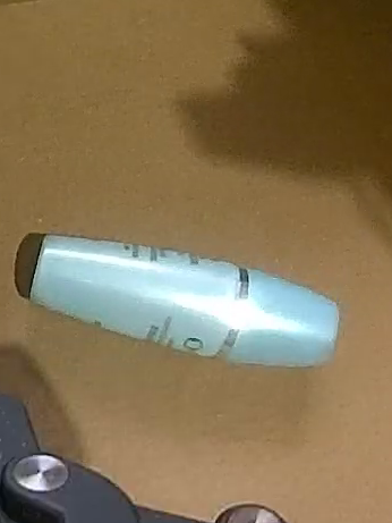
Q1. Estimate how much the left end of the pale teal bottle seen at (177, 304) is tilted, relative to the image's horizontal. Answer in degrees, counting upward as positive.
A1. 13

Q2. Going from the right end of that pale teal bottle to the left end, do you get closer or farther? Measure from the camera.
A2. Closer.

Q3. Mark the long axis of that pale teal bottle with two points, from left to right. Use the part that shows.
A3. (15, 265) and (337, 341)

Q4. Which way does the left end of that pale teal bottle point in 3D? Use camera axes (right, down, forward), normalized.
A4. x=-0.96, y=-0.23, z=-0.17

